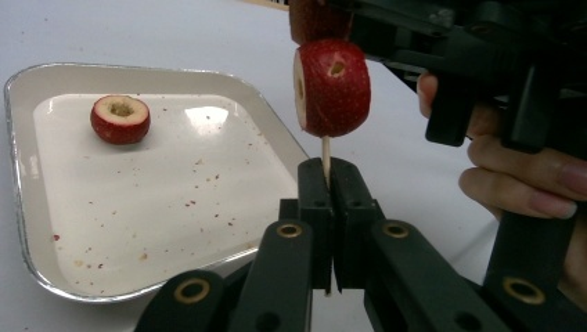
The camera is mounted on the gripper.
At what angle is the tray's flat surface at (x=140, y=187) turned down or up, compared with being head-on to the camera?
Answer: Up by 39°
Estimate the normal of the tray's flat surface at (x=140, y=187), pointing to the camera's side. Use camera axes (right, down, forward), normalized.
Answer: (0.39, -0.67, -0.63)
